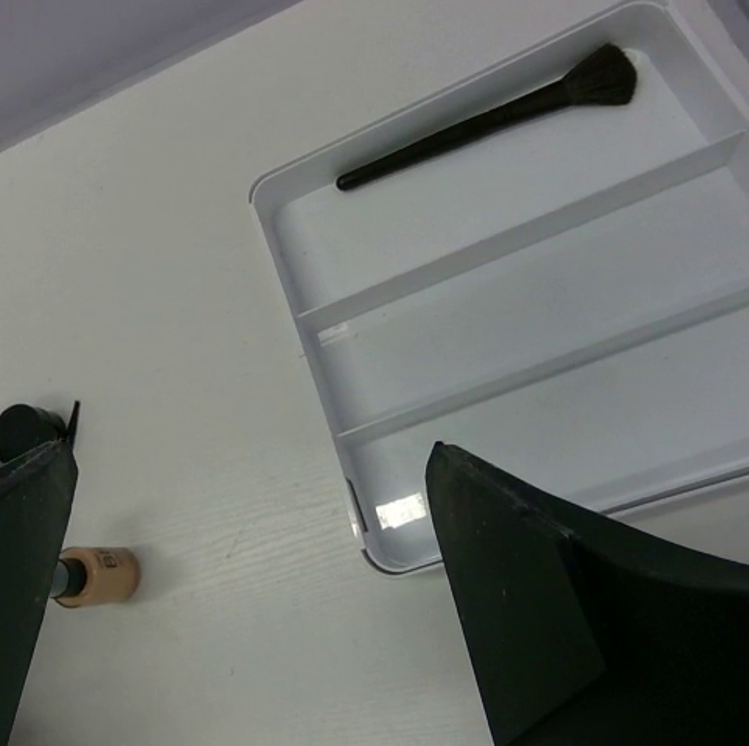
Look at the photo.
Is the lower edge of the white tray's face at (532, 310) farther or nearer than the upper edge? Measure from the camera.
nearer
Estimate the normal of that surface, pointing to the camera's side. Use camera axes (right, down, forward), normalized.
(-0.16, -0.25, -0.95)
